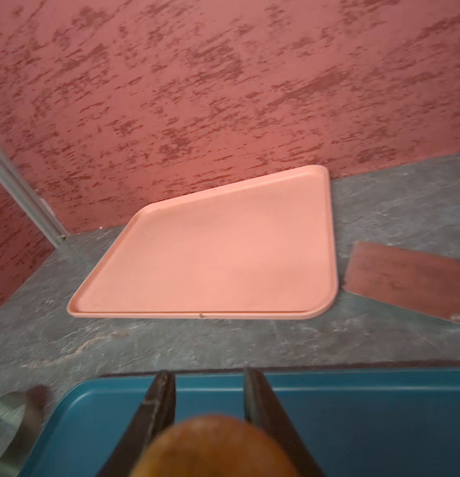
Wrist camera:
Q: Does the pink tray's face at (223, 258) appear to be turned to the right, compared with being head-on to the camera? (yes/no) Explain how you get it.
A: Normal (right, down, forward): x=-0.34, y=-0.75, z=-0.57
Result: no
